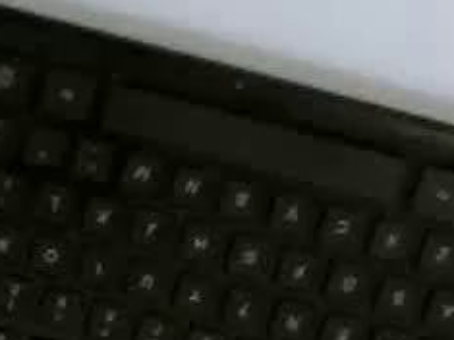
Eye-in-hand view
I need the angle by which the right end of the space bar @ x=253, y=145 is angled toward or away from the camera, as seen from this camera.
away by 8 deg
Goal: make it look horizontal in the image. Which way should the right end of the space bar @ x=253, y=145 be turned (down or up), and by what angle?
turn it up by 15 deg
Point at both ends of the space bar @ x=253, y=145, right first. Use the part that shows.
x=406, y=186 and x=107, y=105
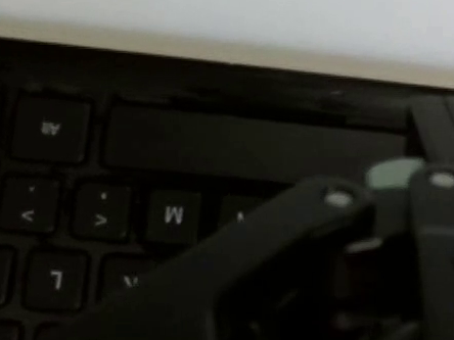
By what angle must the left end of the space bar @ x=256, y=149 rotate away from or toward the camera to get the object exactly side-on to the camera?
turn it away from the camera by 6 deg
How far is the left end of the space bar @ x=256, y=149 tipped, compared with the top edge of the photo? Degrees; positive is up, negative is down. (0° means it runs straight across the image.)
5
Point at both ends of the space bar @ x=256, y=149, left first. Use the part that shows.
x=105, y=136 and x=403, y=162
